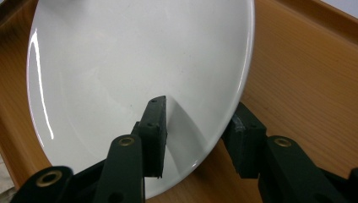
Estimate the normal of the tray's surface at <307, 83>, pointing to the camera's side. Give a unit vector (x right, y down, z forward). [-0.20, -0.28, -0.94]
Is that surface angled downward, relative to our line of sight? No.
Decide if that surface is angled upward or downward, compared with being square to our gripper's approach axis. Up.
